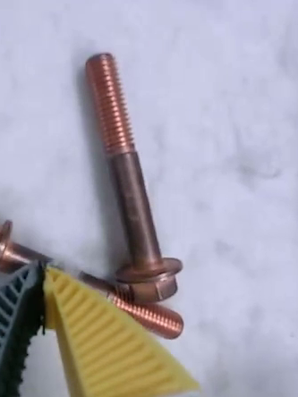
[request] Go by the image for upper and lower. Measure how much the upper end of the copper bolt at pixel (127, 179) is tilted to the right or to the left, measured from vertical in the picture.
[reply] 14 degrees to the left
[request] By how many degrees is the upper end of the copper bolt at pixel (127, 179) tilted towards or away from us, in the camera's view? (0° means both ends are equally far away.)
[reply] 3 degrees towards us
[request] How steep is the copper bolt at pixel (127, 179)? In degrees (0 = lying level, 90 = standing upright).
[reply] 5 degrees
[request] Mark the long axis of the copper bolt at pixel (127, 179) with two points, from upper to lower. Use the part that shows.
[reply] (97, 54) and (156, 301)
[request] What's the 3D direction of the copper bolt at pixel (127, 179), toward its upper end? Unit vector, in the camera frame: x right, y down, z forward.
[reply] (-0.23, -0.97, -0.11)
